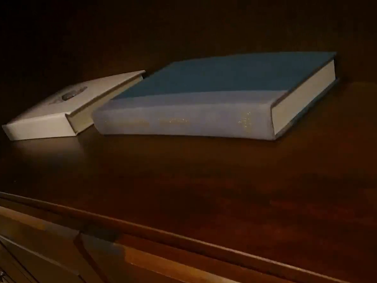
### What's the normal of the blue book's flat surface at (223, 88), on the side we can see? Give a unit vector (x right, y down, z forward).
[-0.30, -0.88, -0.37]

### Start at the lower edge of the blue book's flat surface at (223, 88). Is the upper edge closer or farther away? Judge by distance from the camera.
farther away

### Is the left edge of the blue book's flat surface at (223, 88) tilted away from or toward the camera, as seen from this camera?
away

